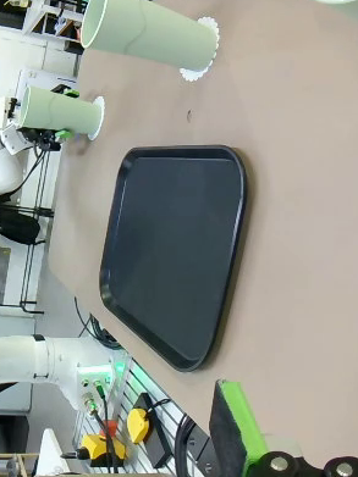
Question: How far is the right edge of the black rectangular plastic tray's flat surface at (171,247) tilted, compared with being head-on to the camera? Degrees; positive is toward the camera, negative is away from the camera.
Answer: 59

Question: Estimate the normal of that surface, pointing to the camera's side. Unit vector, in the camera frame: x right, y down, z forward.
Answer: [-0.84, -0.12, -0.52]

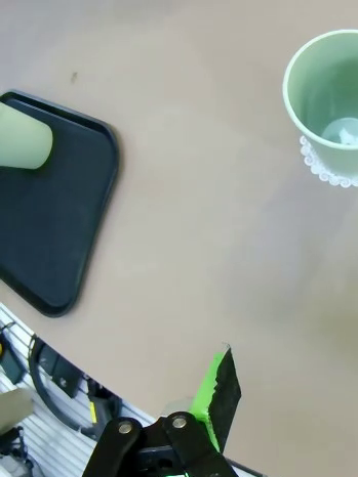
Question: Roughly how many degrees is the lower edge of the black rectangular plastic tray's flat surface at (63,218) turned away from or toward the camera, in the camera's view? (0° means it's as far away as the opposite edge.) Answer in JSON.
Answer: {"direction": "toward", "degrees": 4}

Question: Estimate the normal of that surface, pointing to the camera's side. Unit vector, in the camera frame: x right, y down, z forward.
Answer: [-0.43, 0.00, -0.90]

